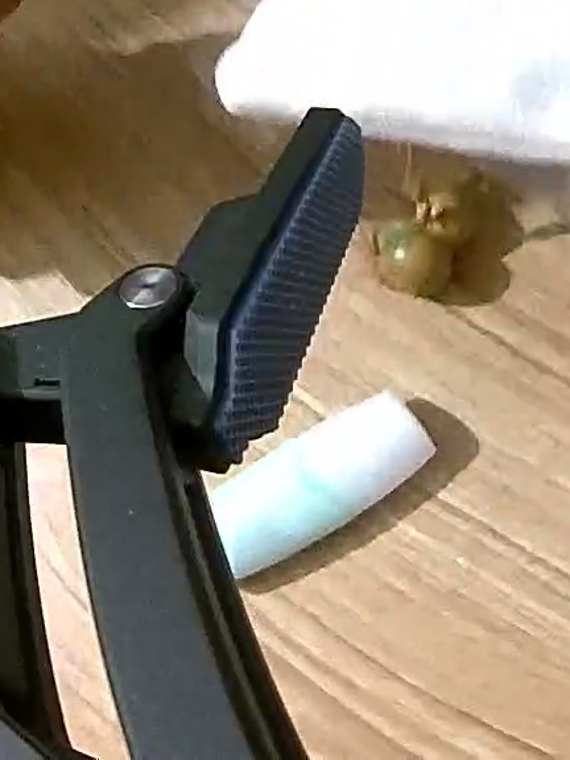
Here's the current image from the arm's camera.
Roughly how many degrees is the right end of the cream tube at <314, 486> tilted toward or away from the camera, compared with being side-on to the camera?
Toward by 7 deg
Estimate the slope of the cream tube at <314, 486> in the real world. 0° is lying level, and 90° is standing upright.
1 deg
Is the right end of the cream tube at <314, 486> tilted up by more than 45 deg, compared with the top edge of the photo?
No
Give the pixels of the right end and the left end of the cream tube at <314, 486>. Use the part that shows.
<415, 417> and <212, 549>
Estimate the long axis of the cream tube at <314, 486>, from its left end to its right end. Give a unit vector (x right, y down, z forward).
(0.82, -0.57, -0.06)
